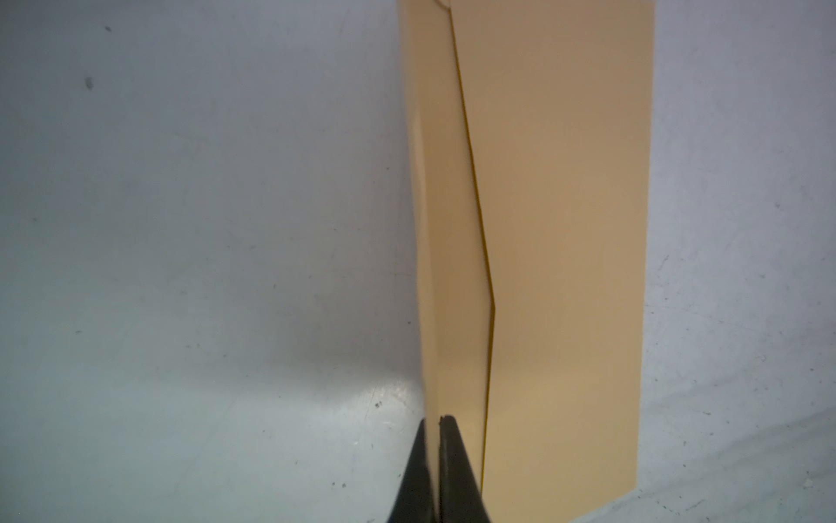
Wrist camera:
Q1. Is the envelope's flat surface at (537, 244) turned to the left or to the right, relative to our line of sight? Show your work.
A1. Normal (right, down, forward): (0.19, 0.16, -0.97)
Result: Right

